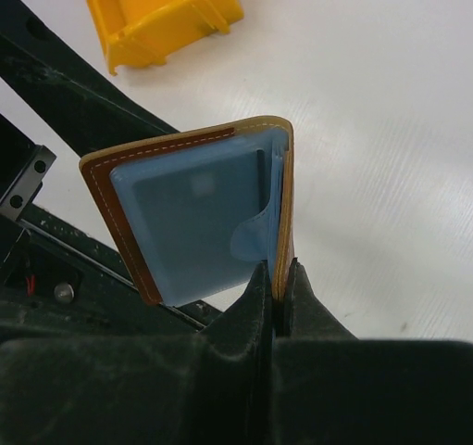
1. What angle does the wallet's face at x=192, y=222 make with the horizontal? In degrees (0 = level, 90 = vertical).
51 deg.
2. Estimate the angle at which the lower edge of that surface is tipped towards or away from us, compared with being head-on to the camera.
Away by 42 deg.
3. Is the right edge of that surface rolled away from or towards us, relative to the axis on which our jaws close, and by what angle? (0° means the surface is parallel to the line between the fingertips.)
Away by 17 deg.
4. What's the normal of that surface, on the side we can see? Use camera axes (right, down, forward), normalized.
[0.18, 0.67, -0.72]
